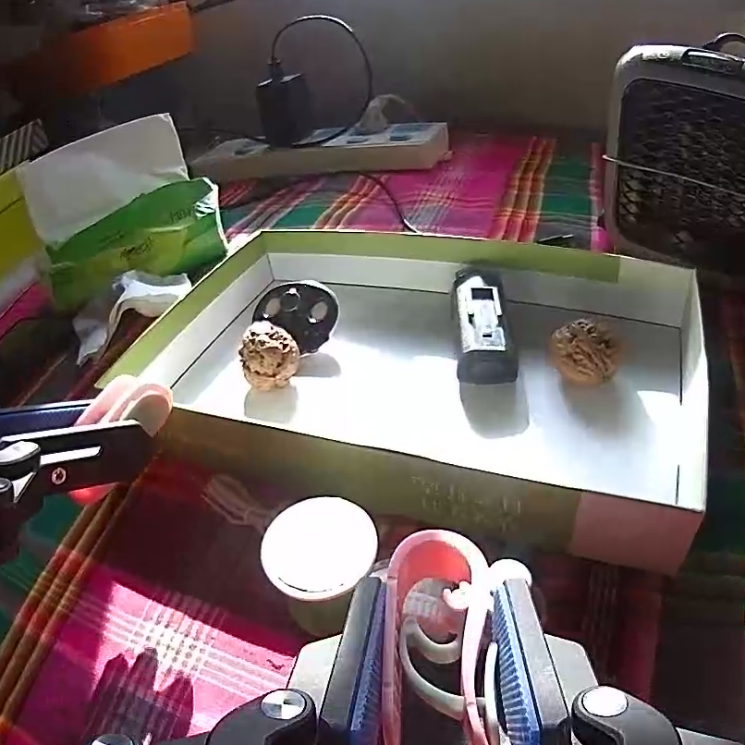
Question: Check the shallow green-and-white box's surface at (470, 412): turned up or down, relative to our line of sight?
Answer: up

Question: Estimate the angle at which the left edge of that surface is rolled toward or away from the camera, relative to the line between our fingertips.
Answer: away by 5°

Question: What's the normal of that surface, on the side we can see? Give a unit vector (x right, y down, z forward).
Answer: [-0.16, -0.76, -0.63]

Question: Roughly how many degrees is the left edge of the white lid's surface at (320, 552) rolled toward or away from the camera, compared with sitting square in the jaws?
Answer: away by 3°

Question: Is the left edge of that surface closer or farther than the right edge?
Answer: farther

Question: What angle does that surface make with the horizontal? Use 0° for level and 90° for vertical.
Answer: 2°

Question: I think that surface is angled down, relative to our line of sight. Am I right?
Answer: no

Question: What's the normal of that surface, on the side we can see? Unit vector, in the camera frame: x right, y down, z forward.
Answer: [-0.13, -0.76, -0.64]

